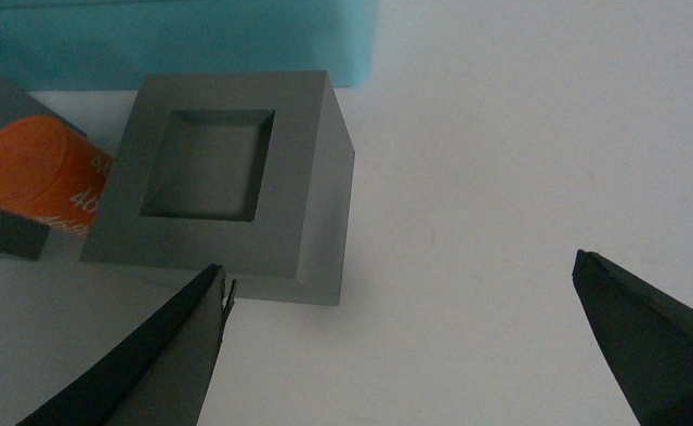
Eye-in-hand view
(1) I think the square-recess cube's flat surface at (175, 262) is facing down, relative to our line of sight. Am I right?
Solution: no
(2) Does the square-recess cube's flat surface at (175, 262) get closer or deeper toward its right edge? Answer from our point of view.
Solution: closer
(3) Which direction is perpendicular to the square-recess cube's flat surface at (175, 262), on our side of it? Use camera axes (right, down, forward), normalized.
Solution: [-0.15, -0.33, -0.93]
